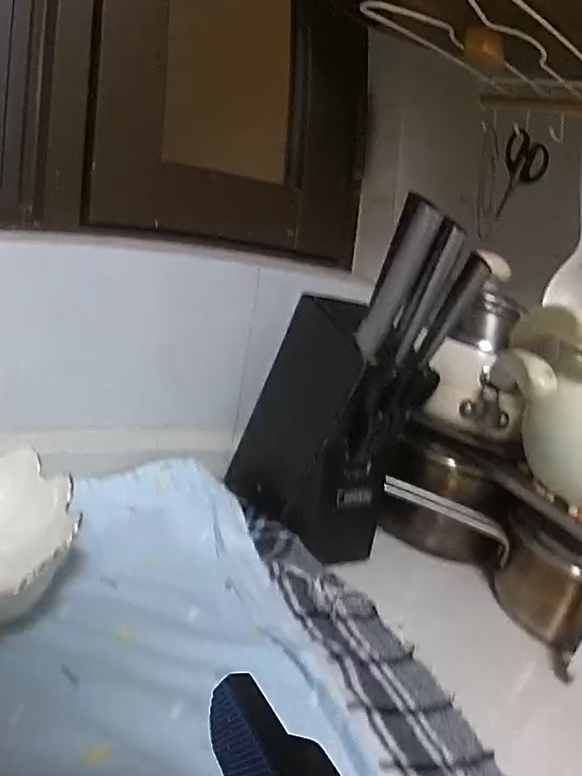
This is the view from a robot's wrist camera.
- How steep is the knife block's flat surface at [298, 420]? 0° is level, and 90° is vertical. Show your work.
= Normal (right, down, forward): [-0.81, -0.02, -0.59]
Up: [0.21, -0.95, -0.22]
Result: 89 degrees
